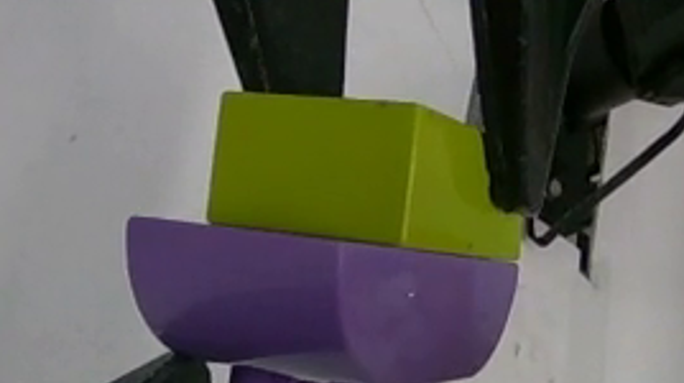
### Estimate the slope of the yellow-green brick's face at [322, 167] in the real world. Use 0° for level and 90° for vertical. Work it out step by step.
Normal (right, down, forward): [-0.47, -0.11, -0.88]
Up: [0.63, -0.28, -0.73]
Result: 68 degrees

